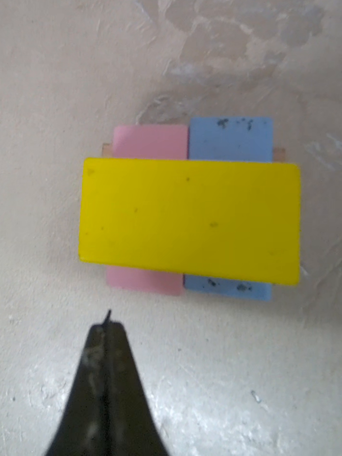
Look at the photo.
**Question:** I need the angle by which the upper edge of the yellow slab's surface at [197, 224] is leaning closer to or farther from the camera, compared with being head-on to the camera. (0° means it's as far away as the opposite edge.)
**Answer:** 4 deg closer to the camera

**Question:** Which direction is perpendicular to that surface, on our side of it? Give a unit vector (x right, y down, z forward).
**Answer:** [-0.04, 0.08, -1.00]

